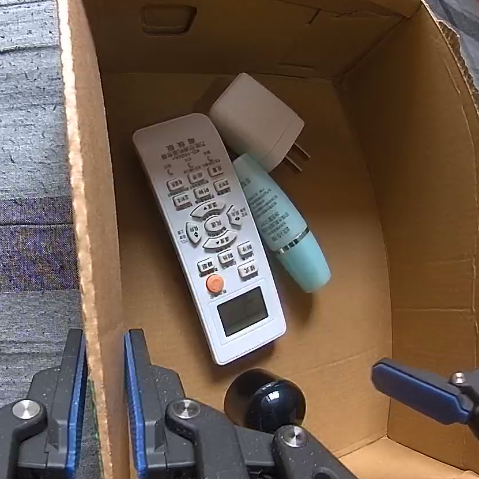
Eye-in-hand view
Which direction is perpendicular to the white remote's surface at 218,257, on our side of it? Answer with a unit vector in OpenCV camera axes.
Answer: (0.42, -0.05, -0.91)
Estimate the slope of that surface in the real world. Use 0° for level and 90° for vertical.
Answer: 5°
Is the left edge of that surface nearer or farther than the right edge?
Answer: nearer
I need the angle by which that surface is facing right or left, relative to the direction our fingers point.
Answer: right by 2°
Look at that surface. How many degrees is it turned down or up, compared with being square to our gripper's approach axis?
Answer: up by 17°
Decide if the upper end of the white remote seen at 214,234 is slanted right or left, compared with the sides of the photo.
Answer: left
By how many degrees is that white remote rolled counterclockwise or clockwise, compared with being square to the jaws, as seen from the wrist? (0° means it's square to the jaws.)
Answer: counterclockwise by 22°
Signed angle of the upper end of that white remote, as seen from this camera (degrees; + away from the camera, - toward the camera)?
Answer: -4
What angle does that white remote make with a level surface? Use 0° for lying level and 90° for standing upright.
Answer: 5°
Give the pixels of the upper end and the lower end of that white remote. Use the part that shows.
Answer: 167,117 and 252,354
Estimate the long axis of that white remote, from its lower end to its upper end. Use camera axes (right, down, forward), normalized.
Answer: (-0.33, -0.94, -0.10)
